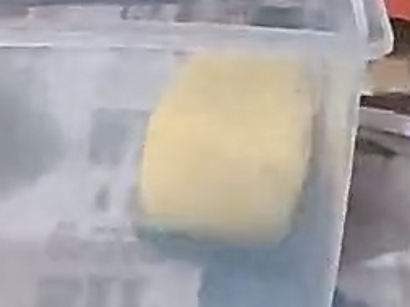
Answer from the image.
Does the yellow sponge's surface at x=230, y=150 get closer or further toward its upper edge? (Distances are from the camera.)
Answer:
closer
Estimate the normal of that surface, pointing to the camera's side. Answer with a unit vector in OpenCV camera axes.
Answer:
[-0.05, 0.55, -0.84]
